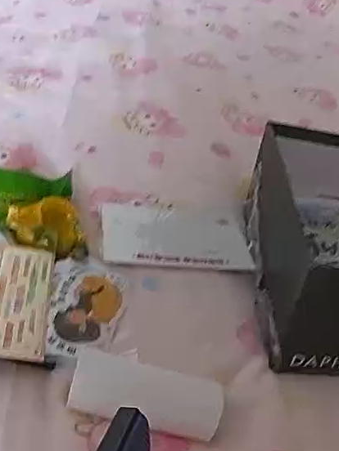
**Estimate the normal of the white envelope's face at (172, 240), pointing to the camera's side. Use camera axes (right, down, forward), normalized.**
[0.20, -0.80, -0.57]

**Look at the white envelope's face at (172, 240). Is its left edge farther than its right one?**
no

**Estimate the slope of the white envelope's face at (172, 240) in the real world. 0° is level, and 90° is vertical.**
3°

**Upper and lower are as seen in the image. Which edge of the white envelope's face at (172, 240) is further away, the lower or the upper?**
upper

